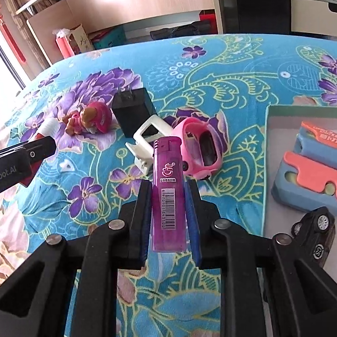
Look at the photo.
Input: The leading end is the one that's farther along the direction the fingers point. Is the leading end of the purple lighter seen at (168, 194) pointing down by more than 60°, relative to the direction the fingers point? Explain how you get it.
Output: Ends: upper (167, 136); lower (169, 252)
Axis, lower to upper (right, down, forward): [-0.02, -0.87, 0.49]
Fingers: [-0.01, -0.42, 0.91]
Result: No.
